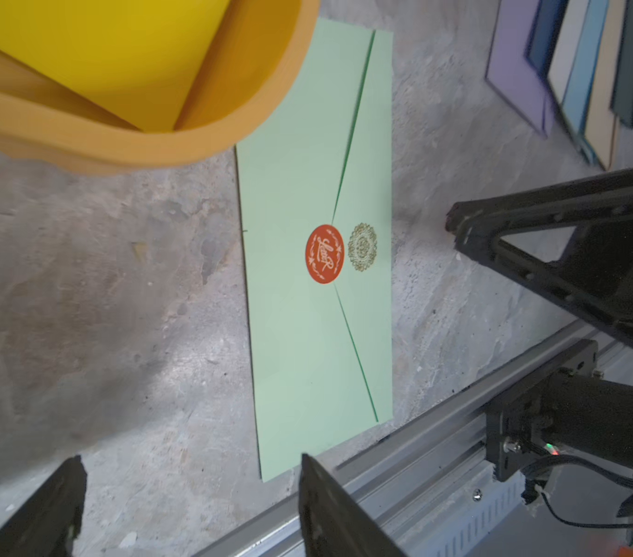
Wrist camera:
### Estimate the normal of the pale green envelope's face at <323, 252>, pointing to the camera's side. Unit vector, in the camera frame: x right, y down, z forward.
(0.72, 0.10, -0.69)

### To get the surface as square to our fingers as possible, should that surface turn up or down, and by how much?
turn it down by 19°

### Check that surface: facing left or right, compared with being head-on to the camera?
right

